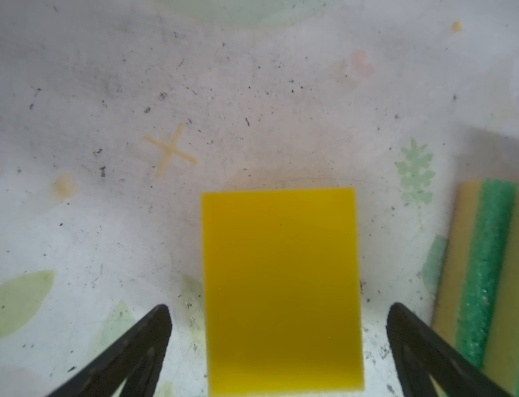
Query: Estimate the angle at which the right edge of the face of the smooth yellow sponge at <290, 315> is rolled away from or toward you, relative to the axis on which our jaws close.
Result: 1 deg away
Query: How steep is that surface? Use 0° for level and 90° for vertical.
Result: 2 deg
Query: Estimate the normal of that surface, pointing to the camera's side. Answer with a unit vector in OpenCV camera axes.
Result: x=-0.07, y=-0.03, z=-1.00
